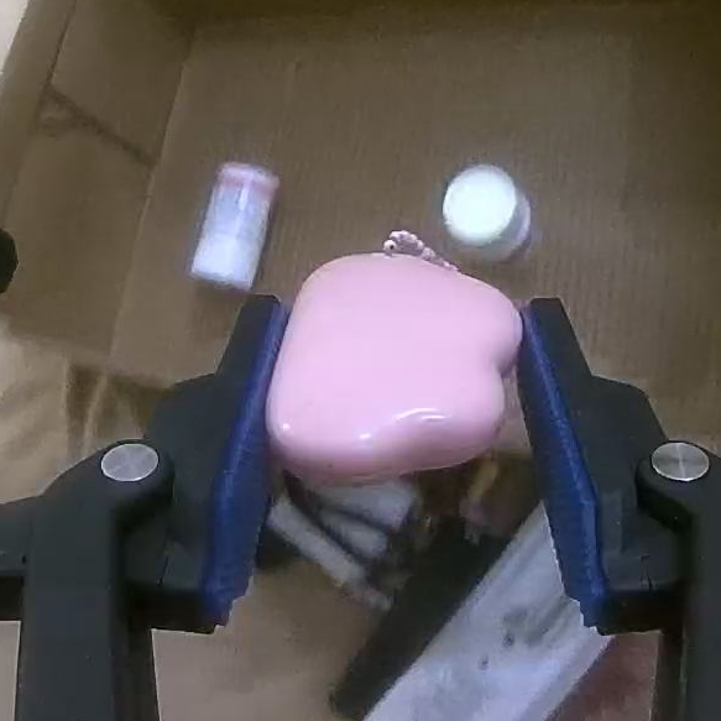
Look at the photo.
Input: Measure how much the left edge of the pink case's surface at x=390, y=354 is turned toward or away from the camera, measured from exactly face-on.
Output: 0°
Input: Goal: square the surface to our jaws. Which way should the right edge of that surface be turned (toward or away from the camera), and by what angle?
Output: turn it 1° toward the camera
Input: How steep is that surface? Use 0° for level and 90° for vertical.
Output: 44°
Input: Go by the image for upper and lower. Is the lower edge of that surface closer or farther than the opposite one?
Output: closer
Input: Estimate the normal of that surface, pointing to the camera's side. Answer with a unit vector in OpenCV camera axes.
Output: (-0.02, -0.76, -0.65)
